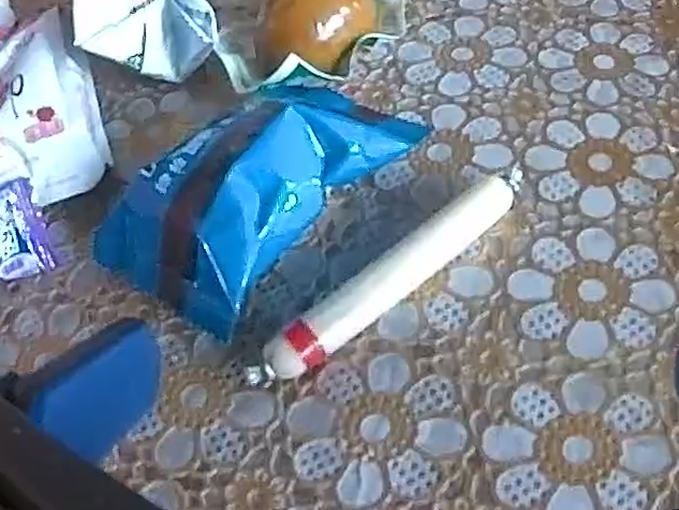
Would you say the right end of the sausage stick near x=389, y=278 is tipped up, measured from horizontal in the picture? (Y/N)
Y

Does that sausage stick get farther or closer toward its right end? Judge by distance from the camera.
Farther

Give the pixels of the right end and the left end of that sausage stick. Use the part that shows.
x=509, y=183 and x=269, y=371

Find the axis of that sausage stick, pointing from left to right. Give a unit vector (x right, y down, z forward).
x=0.77, y=-0.58, z=0.25

